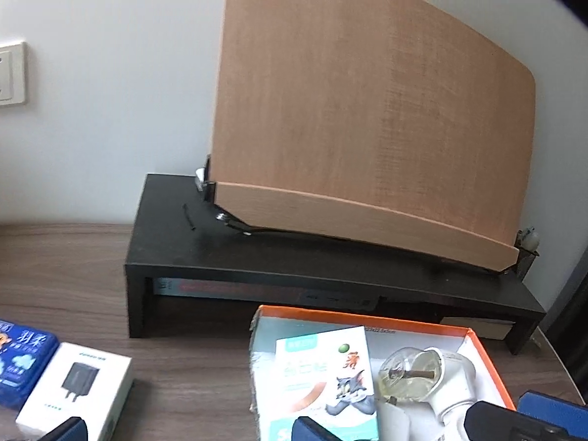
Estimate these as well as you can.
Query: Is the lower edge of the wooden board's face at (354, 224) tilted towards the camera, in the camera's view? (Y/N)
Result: N
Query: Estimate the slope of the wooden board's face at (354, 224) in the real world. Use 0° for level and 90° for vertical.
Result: 75 degrees
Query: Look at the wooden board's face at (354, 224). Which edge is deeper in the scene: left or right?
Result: the right edge
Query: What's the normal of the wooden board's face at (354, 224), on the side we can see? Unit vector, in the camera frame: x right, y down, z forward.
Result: x=0.29, y=0.21, z=-0.93
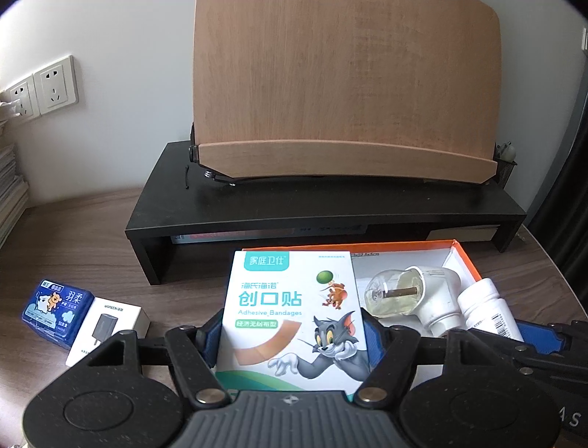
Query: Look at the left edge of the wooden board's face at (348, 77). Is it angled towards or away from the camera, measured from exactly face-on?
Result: towards the camera
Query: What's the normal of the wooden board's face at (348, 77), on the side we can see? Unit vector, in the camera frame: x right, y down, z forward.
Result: x=0.17, y=0.41, z=-0.90
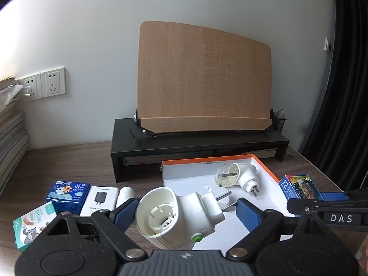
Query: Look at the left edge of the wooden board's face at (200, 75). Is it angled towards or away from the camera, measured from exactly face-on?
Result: towards the camera
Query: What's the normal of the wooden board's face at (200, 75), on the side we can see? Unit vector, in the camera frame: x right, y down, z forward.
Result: x=0.30, y=0.19, z=-0.94
